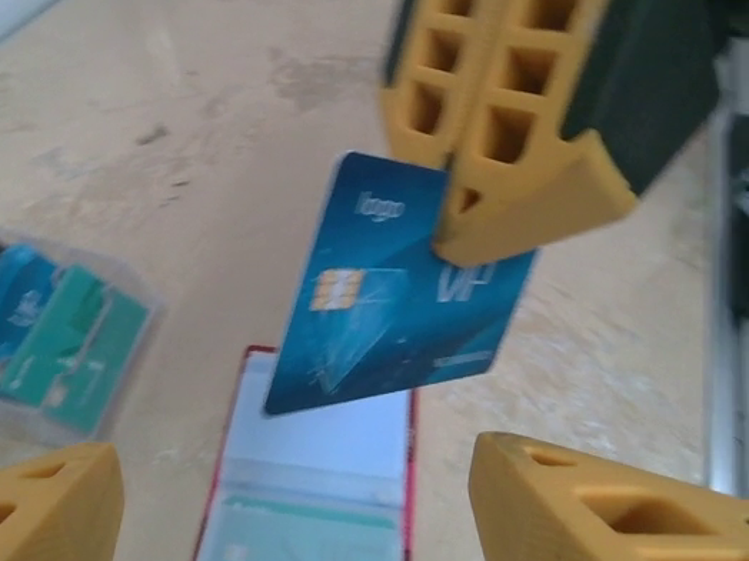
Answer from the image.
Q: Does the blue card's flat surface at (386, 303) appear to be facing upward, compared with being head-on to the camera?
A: no
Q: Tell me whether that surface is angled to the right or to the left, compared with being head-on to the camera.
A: right
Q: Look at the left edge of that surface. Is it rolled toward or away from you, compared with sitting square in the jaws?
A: toward
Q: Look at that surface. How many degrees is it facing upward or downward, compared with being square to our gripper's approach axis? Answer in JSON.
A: {"direction": "down", "degrees": 1}
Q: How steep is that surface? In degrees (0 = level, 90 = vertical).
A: 74°
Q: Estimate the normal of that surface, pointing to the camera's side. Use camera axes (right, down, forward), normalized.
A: (0.67, 0.41, -0.62)
